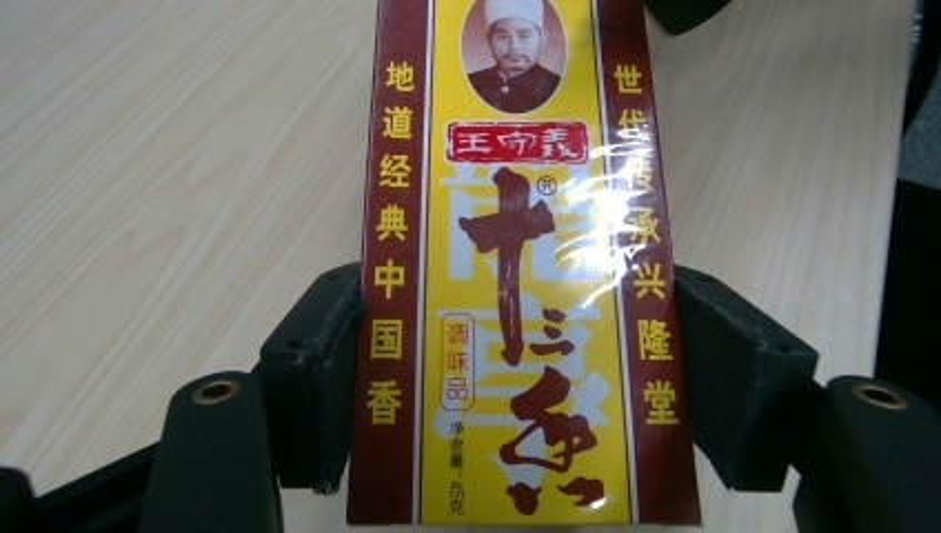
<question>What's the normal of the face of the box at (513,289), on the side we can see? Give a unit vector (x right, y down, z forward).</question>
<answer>[0.02, -0.26, -0.97]</answer>
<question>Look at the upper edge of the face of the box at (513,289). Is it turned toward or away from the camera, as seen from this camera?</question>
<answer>away</answer>
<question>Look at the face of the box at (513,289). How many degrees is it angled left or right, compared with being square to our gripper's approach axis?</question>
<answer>1° right</answer>
